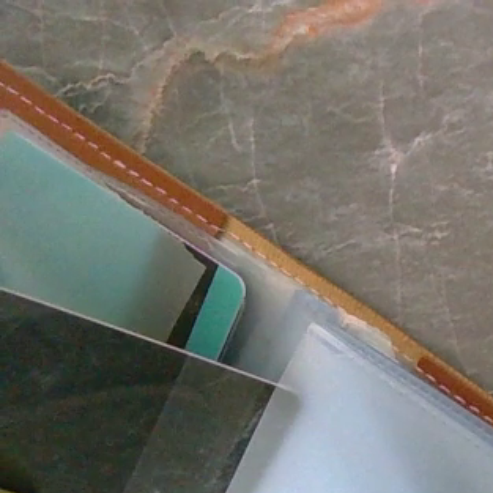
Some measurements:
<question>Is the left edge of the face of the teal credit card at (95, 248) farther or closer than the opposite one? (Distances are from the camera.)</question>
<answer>Farther.</answer>
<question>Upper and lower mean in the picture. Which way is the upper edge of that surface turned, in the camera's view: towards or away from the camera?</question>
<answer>Away.</answer>
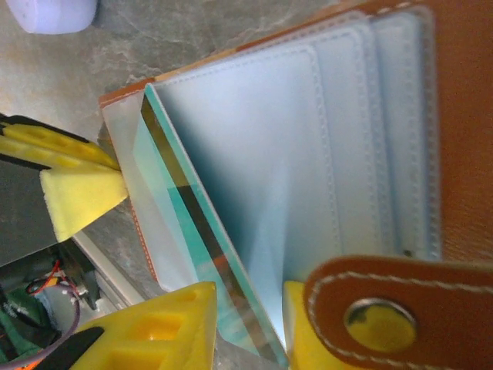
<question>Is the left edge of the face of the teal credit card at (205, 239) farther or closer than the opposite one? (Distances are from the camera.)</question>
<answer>Farther.</answer>
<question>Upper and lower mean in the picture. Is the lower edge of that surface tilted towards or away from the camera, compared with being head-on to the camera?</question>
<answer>Away.</answer>
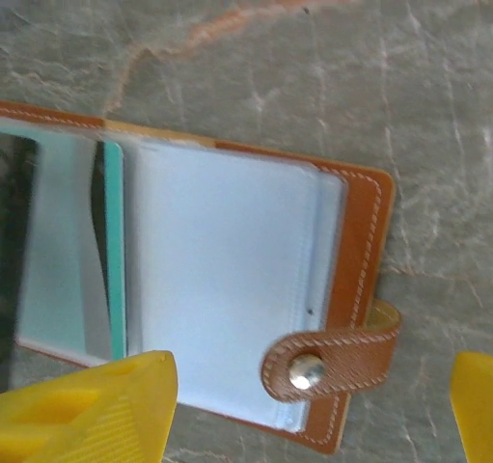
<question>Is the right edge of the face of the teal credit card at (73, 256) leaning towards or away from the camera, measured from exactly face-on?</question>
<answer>Towards.</answer>
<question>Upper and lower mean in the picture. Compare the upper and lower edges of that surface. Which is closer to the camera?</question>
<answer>Upper.</answer>
